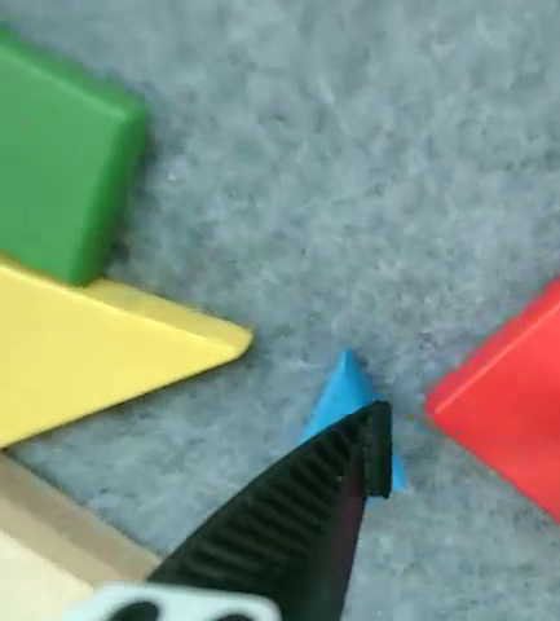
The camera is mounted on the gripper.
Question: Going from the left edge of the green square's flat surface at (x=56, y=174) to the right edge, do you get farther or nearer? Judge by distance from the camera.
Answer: Nearer

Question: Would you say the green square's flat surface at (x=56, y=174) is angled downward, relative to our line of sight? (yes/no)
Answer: Yes

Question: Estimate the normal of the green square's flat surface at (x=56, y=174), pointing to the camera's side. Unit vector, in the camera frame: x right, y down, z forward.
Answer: x=-0.27, y=0.41, z=-0.87

